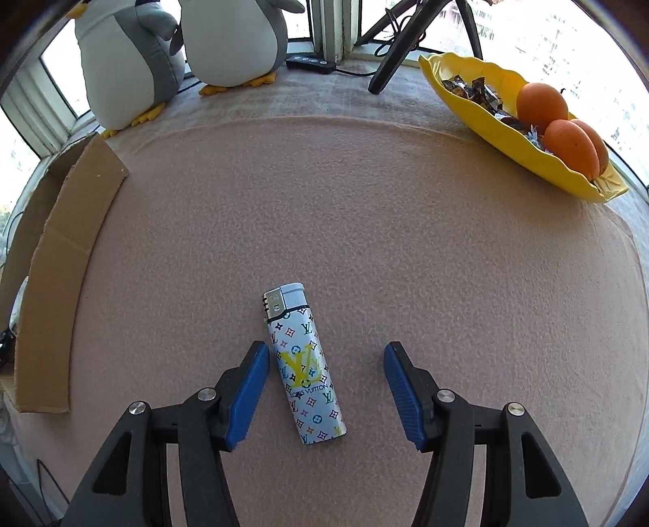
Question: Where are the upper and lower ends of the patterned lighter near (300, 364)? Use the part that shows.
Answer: (279, 286) and (325, 440)

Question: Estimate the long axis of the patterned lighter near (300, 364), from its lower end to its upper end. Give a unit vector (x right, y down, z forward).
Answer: x=-0.28, y=-0.89, z=0.35

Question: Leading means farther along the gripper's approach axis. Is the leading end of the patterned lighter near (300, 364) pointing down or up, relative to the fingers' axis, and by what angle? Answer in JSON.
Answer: {"direction": "up", "degrees": 58}

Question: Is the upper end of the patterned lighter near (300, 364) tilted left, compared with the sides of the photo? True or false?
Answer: true

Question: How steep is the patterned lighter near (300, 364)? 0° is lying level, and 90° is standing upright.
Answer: 3°

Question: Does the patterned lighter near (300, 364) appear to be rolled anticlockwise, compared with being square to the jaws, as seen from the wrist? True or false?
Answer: true

